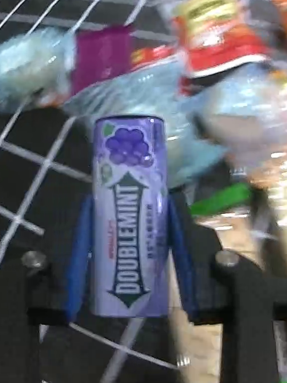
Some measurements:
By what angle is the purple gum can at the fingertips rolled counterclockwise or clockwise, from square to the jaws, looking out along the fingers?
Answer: Counterclockwise by 2°
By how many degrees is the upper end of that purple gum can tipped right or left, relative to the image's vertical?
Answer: Left by 1°
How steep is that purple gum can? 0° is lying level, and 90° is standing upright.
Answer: 9°
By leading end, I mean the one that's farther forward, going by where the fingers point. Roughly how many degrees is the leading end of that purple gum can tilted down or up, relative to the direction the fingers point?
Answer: Up by 52°
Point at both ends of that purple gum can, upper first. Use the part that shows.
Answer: (126,116) and (131,317)
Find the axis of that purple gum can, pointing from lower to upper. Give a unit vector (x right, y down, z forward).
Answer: (-0.04, -0.98, 0.17)
